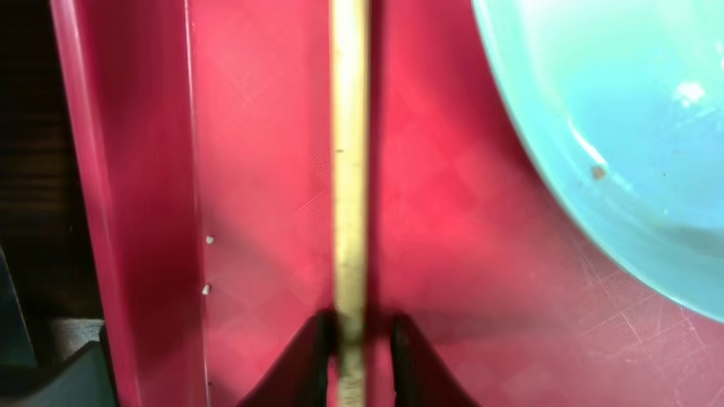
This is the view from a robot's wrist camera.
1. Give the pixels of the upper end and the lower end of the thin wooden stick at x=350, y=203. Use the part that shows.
x=349, y=0 and x=351, y=406
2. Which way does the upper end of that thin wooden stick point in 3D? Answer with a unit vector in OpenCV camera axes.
(0.01, -0.95, -0.30)
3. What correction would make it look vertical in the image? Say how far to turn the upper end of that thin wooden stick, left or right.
0°
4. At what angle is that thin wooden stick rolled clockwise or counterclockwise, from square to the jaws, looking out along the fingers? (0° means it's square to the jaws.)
0°
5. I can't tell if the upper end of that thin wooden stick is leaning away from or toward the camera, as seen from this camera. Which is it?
toward
